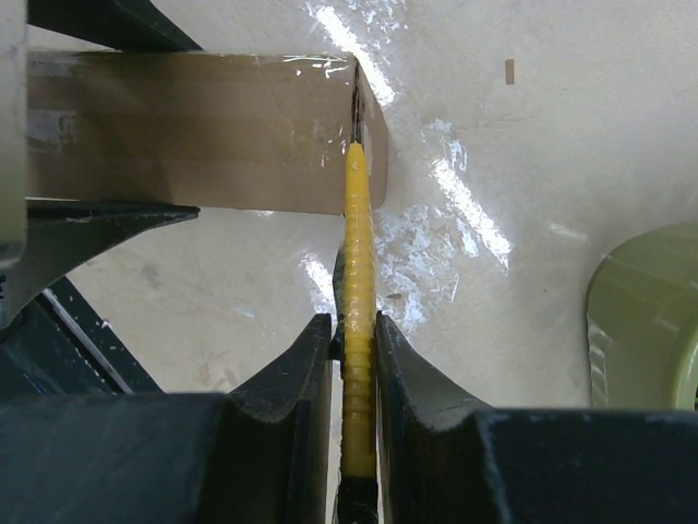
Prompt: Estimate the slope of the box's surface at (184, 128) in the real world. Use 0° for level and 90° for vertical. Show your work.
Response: Normal (right, down, forward): x=-0.14, y=0.24, z=-0.96
Up: x=-0.15, y=0.17, z=-0.97
Result: 4 degrees

